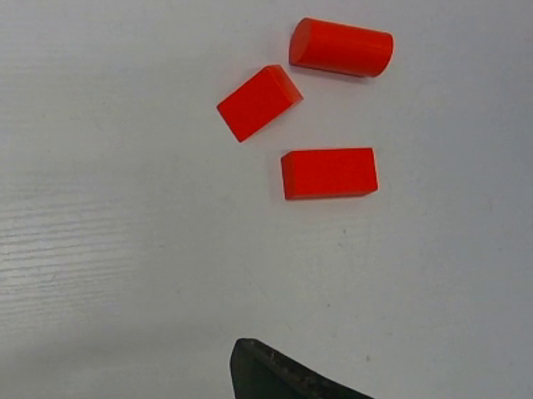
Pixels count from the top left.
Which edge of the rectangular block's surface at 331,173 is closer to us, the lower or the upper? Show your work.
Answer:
Normal (right, down, forward): (0.41, -0.19, -0.89)
Result: lower
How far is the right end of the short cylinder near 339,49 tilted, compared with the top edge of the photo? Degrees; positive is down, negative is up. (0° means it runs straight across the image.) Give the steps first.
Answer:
Ends: right 390,60; left 290,40
Result: 11
